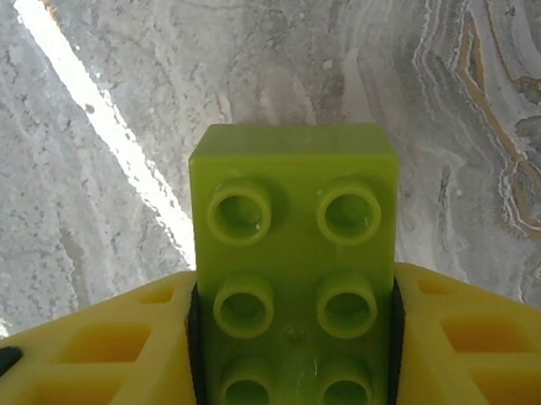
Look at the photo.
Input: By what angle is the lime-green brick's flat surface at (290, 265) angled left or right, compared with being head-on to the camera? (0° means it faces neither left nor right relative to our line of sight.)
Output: 0 degrees
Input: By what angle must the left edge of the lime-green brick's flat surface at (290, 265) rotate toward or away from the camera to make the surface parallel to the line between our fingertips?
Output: 0 degrees
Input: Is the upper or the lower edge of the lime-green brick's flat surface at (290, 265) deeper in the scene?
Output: lower
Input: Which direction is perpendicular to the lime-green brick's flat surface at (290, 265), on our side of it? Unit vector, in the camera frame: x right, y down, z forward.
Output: [-0.04, 0.36, -0.93]
